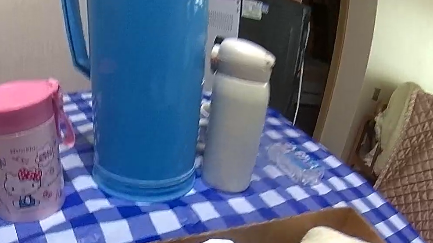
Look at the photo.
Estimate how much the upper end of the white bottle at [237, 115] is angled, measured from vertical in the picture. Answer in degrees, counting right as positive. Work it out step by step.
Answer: Ends: upper [244, 39]; lower [225, 192]
Result: 7
